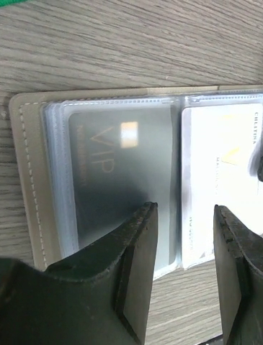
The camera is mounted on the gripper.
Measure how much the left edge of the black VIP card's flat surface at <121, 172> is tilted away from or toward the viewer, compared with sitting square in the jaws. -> 36° toward
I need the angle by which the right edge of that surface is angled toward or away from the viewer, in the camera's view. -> 25° away
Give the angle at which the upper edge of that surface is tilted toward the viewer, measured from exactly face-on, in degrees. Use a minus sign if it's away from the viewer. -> 17
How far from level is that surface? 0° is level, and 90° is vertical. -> 0°
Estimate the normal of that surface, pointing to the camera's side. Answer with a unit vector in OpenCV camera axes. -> (0.44, 0.26, -0.86)
